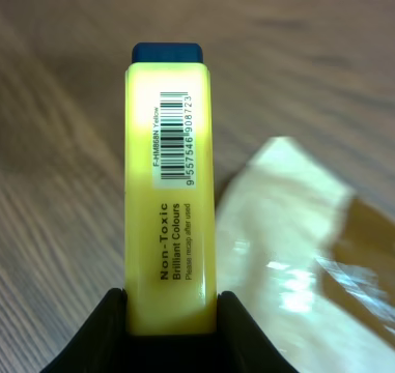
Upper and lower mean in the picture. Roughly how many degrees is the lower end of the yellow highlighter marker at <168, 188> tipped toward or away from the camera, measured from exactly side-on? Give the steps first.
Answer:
Ends: lower <171, 335>; upper <166, 43>
Axis, upper to lower (right, down, forward): x=0.03, y=0.98, z=-0.19
Result: Toward by 13 degrees
